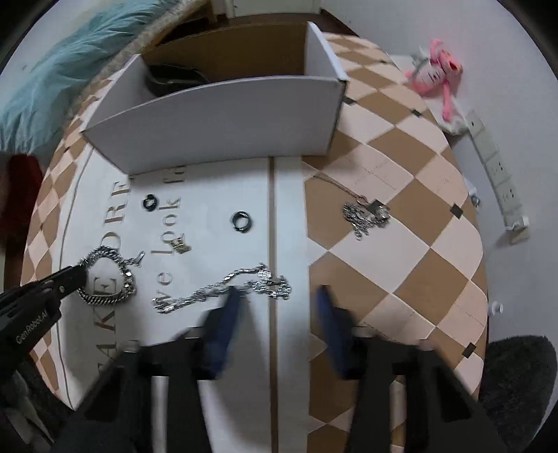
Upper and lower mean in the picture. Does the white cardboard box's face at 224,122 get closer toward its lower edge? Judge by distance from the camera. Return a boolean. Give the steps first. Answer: Normal (right, down, forward): [0.04, 0.95, -0.30]
Result: False
